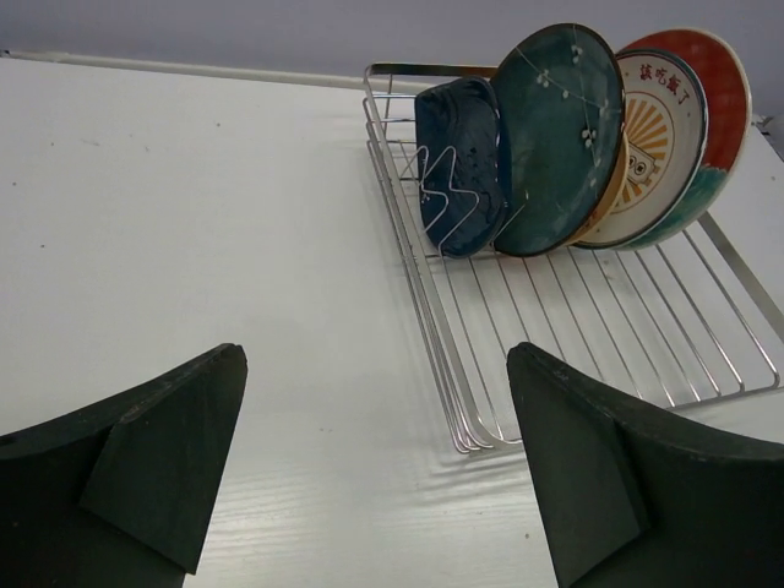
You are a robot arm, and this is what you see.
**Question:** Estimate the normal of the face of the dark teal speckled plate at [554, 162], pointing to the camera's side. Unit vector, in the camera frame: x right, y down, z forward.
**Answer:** [-0.85, -0.01, -0.52]

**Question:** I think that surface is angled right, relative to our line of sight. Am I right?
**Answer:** no

